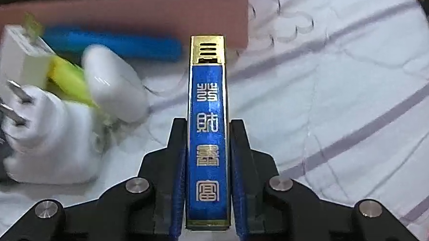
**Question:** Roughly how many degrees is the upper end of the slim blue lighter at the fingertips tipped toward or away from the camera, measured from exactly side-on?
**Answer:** away by 21 degrees

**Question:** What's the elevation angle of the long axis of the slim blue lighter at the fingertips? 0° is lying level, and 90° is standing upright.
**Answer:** 2 degrees

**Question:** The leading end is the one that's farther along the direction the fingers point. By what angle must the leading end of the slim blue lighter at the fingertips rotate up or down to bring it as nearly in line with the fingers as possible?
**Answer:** turn it down by 41 degrees

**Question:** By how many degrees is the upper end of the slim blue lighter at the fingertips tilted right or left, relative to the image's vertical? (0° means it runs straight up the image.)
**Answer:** right by 1 degree

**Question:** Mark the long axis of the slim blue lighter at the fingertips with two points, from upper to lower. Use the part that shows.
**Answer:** (209, 35) and (206, 230)

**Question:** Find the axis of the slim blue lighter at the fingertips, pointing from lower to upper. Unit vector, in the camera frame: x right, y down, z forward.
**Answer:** (0.00, -0.93, 0.37)

